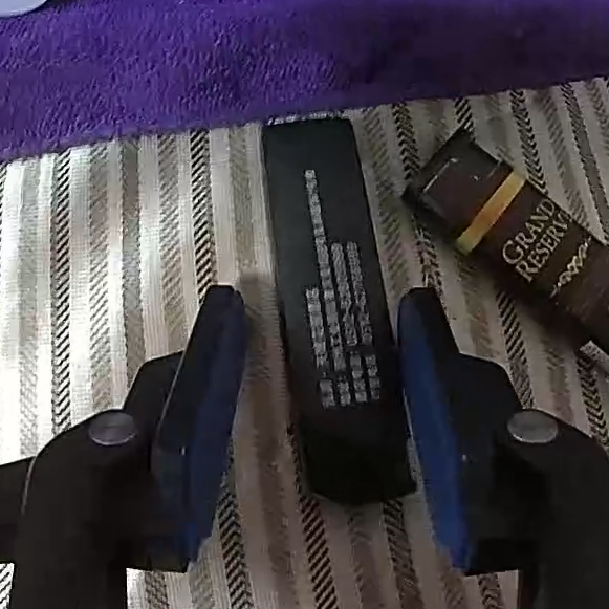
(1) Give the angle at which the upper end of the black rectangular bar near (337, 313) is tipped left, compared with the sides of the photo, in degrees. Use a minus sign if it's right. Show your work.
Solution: Ends: upper (313, 118); lower (361, 506)
Result: 7
